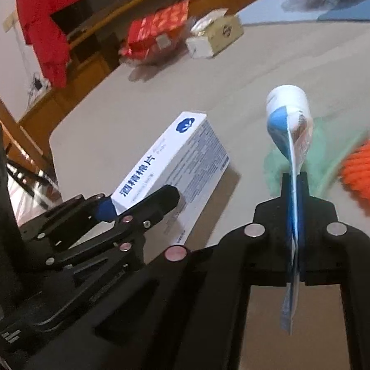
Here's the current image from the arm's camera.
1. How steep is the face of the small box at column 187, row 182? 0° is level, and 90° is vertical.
90°
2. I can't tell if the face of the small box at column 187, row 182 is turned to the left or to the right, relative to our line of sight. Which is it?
right
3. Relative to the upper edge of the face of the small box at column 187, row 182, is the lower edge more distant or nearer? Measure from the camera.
more distant
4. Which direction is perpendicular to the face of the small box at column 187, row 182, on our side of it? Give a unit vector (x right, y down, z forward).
x=0.65, y=0.23, z=-0.73
